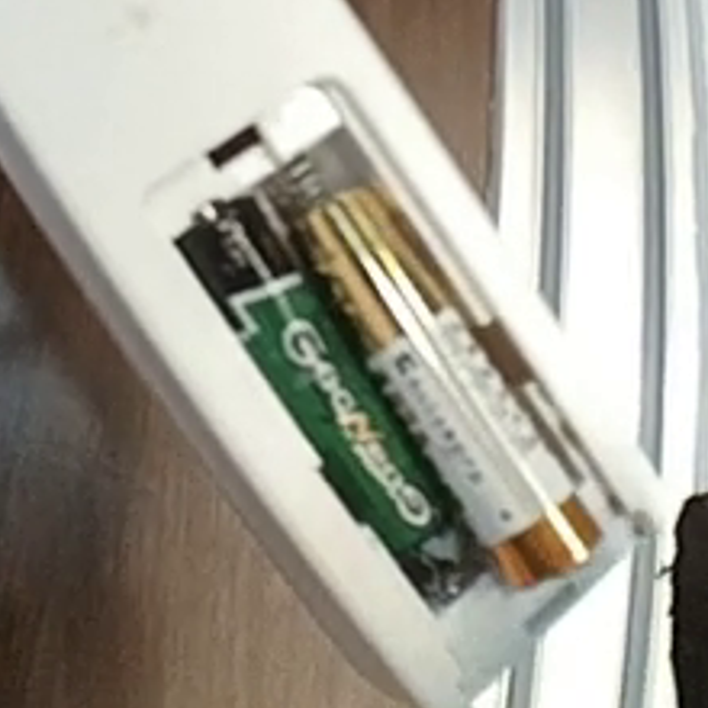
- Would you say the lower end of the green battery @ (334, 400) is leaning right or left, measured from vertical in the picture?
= Right
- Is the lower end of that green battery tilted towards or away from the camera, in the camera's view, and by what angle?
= Away from the camera by 9 degrees
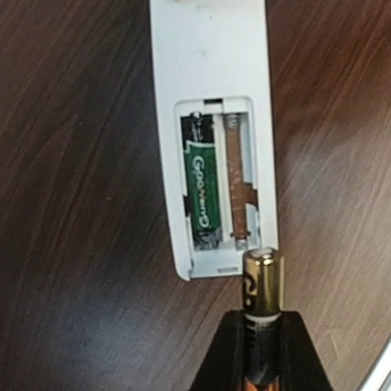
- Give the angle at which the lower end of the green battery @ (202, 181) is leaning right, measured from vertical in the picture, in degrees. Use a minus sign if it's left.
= 4
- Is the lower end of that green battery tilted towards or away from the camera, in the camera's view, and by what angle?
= Away from the camera by 15 degrees
